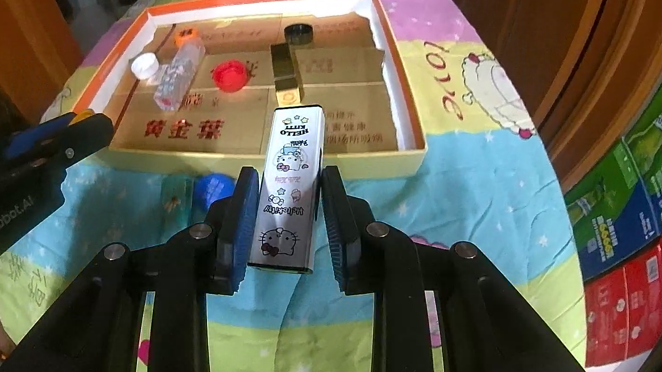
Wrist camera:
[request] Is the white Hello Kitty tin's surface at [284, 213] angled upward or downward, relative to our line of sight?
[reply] Up.
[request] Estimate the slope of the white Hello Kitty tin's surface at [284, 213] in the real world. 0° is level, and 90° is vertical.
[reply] 11 degrees.
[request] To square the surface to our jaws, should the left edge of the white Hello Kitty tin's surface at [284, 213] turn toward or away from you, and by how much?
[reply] Turn it 2 degrees toward me.
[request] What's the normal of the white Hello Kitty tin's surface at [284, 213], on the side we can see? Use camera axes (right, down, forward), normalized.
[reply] x=0.09, y=-0.29, z=-0.95
